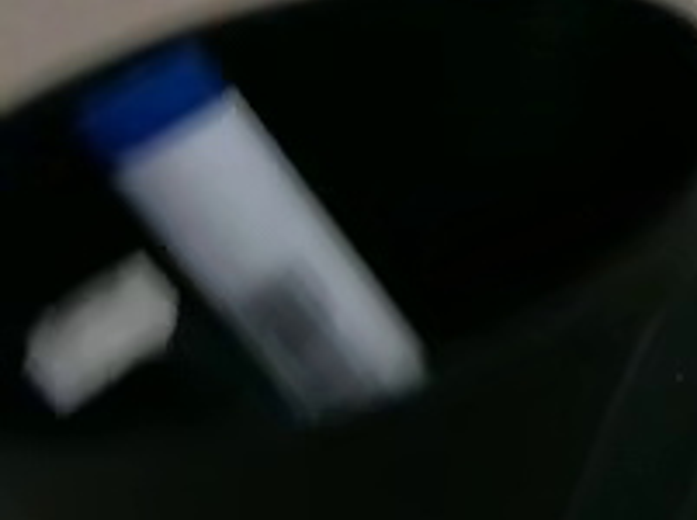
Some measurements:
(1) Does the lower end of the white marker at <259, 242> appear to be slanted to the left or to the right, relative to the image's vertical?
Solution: Right.
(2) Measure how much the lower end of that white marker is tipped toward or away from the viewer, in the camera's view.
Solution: Away by 3°.
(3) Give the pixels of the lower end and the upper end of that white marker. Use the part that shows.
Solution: <382, 408> and <132, 70>
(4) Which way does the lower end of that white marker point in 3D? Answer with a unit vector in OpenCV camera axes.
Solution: x=0.56, y=0.82, z=0.09
